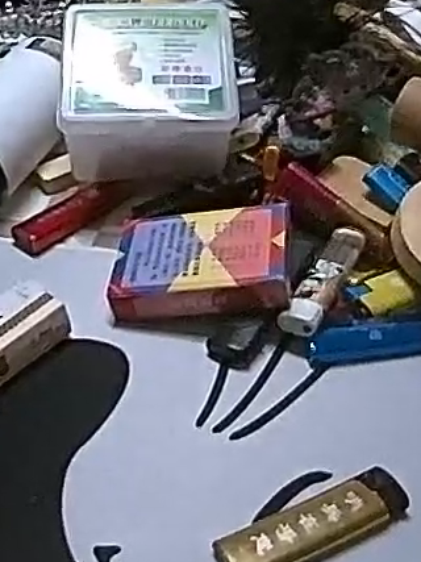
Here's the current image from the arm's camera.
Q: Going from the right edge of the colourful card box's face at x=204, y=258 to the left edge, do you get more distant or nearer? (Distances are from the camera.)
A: More distant
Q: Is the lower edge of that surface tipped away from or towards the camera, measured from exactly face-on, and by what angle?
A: 48 degrees towards
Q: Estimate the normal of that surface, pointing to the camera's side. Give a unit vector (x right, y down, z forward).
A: [-0.20, -0.71, -0.68]
